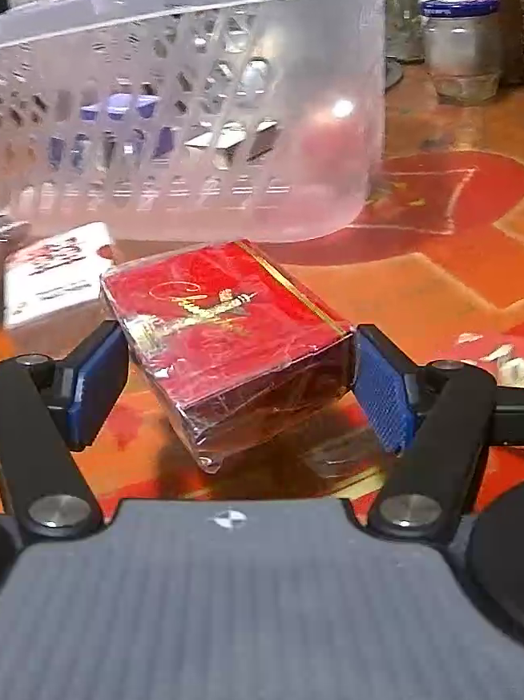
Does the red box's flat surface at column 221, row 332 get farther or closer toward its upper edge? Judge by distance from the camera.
Farther

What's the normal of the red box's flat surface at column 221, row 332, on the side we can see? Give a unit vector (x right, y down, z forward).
x=-0.05, y=-0.70, z=-0.71

